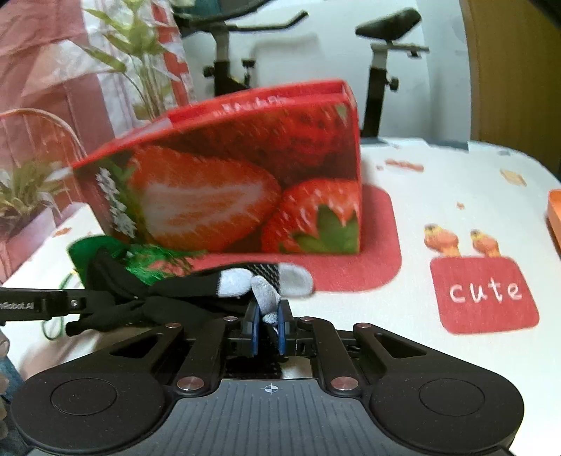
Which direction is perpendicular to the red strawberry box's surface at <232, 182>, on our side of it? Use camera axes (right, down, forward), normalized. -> (-0.22, 0.58, -0.79)
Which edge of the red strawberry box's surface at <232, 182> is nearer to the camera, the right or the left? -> right
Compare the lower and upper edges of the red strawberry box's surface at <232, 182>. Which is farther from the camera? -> lower
